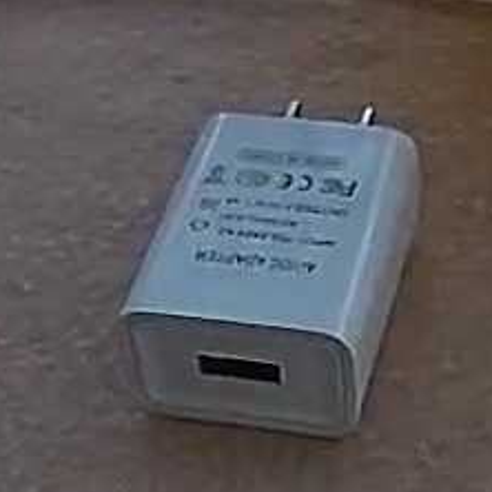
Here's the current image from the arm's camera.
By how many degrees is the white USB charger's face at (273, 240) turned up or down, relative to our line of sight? Up by 46°.
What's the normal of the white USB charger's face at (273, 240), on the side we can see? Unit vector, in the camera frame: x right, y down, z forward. x=-0.08, y=-0.72, z=-0.69
